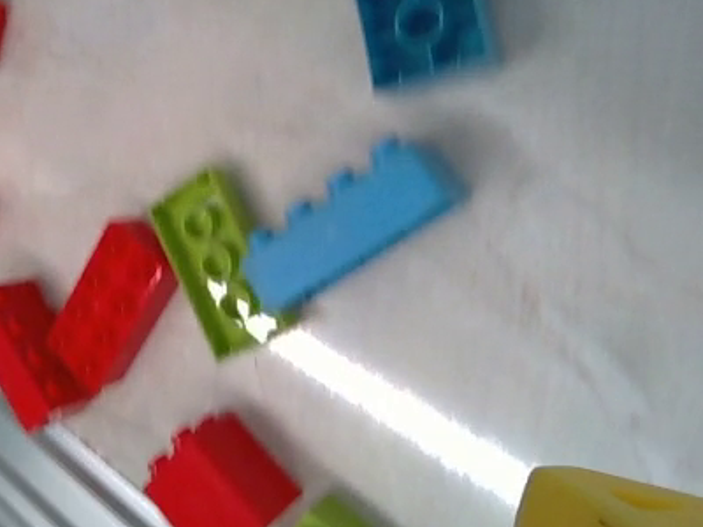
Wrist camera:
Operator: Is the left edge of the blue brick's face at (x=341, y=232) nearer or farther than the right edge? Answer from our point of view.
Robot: farther
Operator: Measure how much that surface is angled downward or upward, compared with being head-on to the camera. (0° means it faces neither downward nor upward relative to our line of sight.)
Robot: 4 degrees down
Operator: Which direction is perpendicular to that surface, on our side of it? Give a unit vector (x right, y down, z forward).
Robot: (-0.33, 0.10, -0.94)
